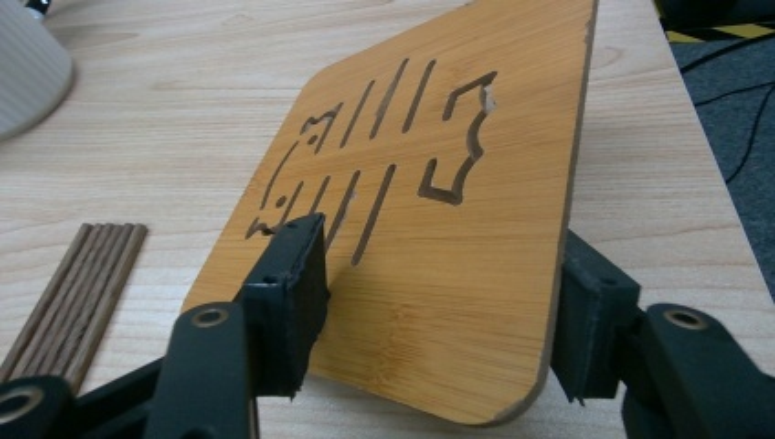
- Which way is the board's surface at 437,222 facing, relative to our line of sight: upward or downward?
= upward
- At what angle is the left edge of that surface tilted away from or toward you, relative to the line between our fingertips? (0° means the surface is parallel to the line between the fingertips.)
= 34 deg away from me
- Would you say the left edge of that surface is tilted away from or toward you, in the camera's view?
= away from me
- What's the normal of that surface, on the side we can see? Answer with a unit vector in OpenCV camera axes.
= [-0.55, -0.48, -0.68]
